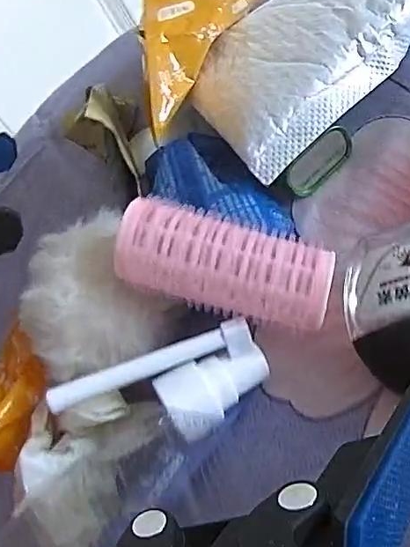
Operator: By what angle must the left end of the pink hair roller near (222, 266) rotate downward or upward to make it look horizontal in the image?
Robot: turn it downward by 17 degrees
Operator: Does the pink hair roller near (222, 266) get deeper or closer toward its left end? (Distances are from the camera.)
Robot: deeper
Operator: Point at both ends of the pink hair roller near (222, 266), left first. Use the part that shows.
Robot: (118, 232) and (328, 297)
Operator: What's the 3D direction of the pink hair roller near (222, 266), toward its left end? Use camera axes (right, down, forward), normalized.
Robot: (-0.95, -0.27, 0.18)
